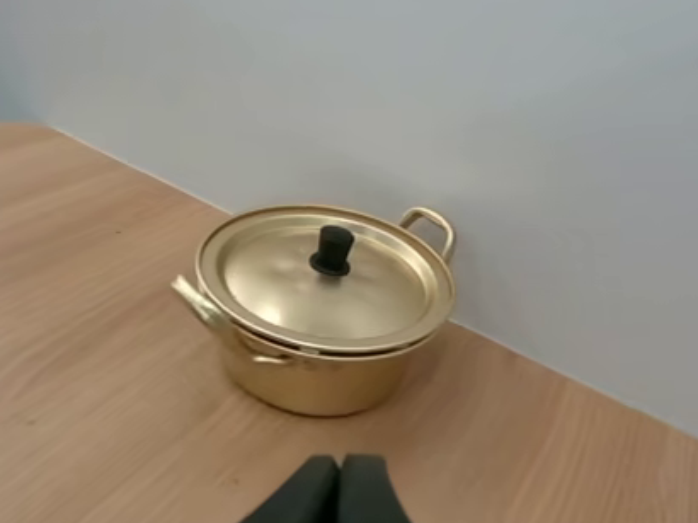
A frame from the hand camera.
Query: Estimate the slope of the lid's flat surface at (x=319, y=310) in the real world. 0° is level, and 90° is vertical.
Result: 0°
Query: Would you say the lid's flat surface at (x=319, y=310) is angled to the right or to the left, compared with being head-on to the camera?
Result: right
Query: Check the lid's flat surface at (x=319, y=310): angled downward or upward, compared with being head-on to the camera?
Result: up
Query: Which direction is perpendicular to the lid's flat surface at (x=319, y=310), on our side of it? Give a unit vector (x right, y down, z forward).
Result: [0.16, -0.84, -0.52]
